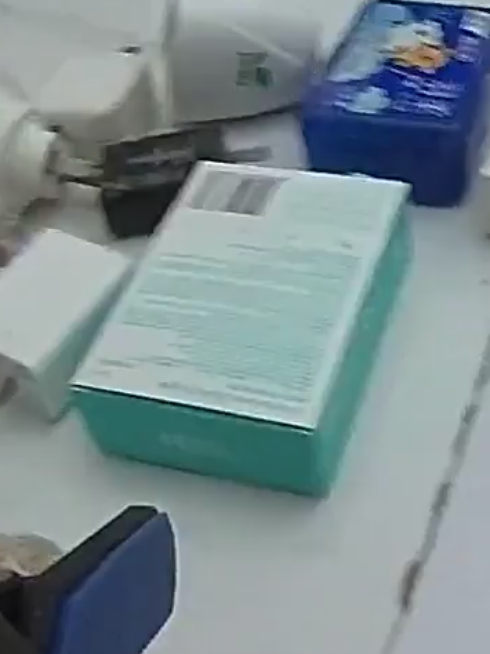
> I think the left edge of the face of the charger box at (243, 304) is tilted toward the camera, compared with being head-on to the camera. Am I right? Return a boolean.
false
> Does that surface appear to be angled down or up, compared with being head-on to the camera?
up
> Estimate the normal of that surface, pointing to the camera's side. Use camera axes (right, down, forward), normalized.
[-0.16, -0.67, -0.72]
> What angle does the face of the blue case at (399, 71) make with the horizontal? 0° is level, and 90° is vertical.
1°
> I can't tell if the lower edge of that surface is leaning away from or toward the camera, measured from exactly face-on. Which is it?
toward the camera
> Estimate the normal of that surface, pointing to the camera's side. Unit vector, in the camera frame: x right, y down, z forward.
[-0.16, -0.70, -0.70]
